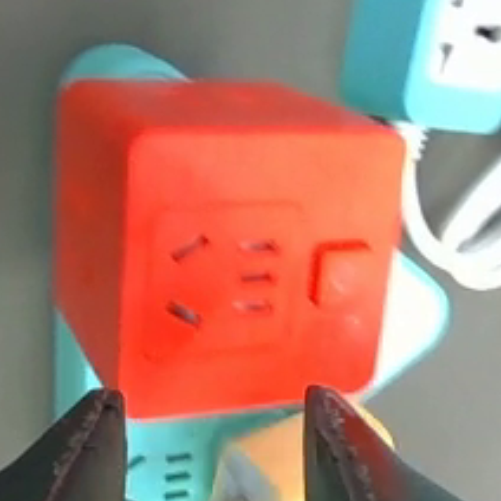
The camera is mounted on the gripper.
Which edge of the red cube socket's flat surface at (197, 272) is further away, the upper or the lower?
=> lower
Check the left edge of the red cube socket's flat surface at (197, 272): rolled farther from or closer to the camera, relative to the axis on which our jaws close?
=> closer
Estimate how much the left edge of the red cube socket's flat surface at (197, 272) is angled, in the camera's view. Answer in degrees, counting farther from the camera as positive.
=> -20
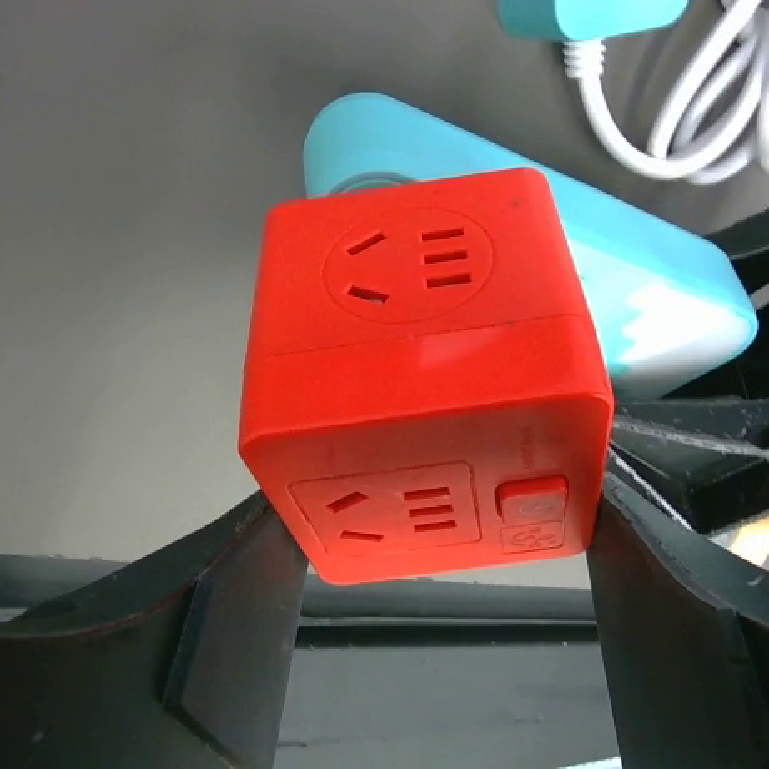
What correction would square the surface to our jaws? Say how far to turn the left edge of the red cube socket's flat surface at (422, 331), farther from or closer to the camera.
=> turn it closer to the camera by 3°
